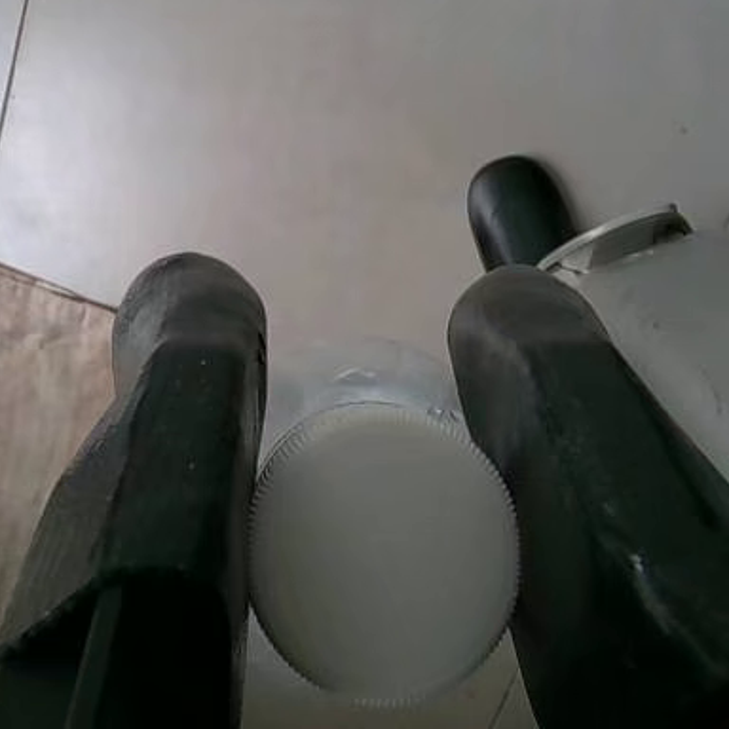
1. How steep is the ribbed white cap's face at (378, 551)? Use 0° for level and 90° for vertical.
24 deg
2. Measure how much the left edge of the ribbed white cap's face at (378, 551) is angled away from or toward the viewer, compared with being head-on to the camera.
toward the viewer by 3 deg
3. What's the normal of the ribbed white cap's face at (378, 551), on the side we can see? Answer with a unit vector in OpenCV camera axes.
[0.04, -0.03, -1.00]
